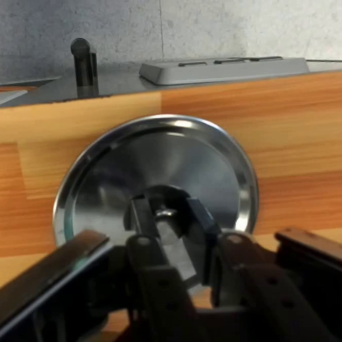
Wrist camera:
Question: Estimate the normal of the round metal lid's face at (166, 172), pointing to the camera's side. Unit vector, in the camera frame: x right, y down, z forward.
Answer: x=0.10, y=0.23, z=-0.97

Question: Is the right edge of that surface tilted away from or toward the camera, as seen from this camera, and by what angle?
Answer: 5° away from the camera

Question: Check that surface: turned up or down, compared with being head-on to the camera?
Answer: Down

